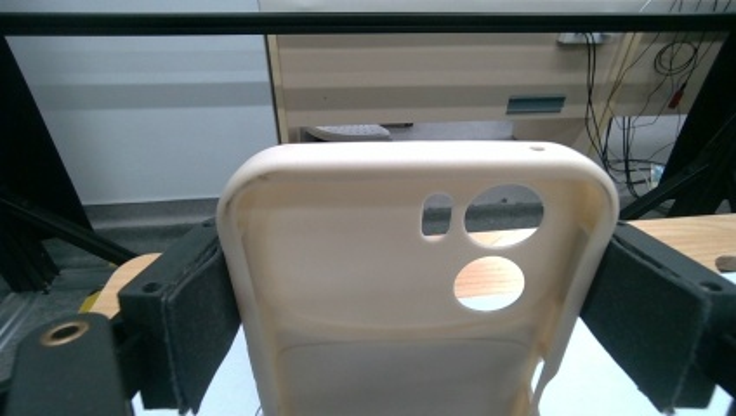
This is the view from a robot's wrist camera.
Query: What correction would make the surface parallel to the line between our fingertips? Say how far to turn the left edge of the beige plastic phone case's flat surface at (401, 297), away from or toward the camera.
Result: Turn it away from the camera by 4 degrees.
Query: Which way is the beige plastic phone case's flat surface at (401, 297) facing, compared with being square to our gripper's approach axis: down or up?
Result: Down.
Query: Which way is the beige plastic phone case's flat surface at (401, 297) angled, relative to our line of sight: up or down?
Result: Down.
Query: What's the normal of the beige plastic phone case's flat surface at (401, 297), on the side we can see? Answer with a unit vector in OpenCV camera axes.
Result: [0.06, 0.49, -0.87]
